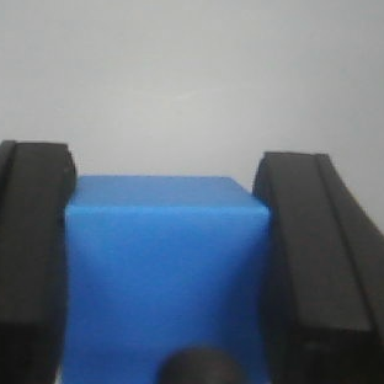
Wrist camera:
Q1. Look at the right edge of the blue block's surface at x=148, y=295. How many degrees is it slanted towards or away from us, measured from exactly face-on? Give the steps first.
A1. Normal (right, down, forward): [0.11, 0.41, -0.91]
Result: 3° away

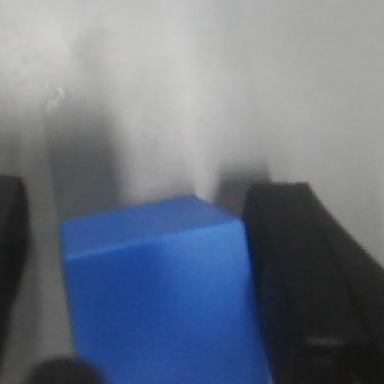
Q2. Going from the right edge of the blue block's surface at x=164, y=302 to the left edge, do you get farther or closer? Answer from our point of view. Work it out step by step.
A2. Normal (right, down, forward): [0.25, 0.11, -0.96]
Result: Closer

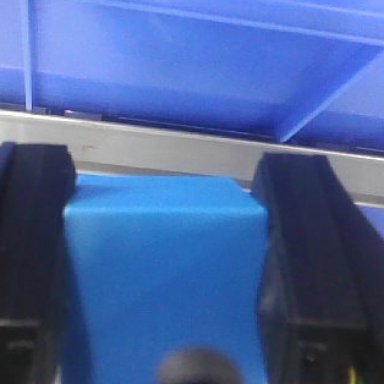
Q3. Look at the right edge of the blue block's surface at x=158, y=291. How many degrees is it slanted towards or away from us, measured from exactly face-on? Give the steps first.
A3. Normal (right, down, forward): [0.13, 0.30, -0.94]
Result: 5° away

